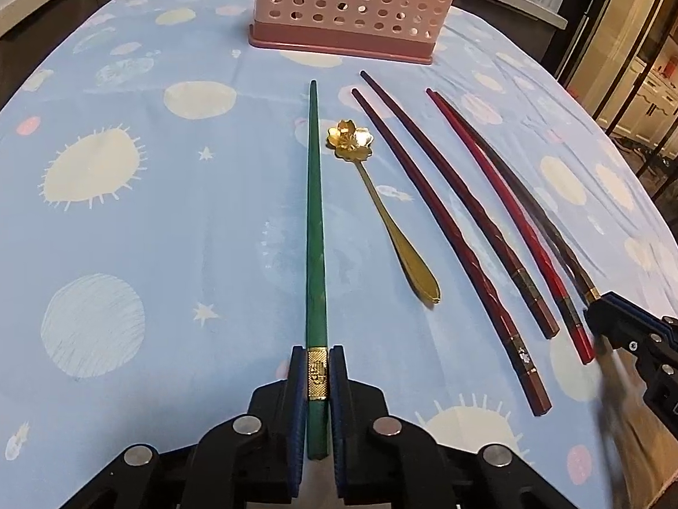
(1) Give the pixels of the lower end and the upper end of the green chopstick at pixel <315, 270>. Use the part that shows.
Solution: <318, 459> and <312, 80>
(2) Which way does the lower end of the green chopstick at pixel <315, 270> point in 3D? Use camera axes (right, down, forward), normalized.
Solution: x=0.05, y=0.81, z=-0.59
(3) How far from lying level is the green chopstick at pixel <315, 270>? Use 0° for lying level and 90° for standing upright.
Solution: 2°
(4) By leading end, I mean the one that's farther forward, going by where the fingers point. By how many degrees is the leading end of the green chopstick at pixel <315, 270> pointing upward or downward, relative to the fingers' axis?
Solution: 40° up
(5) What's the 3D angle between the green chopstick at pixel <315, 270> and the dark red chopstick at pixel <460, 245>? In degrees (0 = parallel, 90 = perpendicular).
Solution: 18°
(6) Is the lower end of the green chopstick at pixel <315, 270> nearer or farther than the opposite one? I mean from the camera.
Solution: nearer
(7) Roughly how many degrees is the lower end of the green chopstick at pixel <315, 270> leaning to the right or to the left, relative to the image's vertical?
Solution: 1° right
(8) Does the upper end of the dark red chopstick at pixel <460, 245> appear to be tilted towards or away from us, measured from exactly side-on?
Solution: away
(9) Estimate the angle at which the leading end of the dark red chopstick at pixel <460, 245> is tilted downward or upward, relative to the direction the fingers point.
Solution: 43° up
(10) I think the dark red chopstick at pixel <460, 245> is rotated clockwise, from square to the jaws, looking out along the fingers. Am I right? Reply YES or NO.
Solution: NO
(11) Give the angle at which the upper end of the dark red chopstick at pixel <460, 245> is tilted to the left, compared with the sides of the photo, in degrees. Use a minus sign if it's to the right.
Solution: 31
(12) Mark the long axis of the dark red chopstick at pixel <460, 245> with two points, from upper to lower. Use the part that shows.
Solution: <352, 89> and <544, 413>
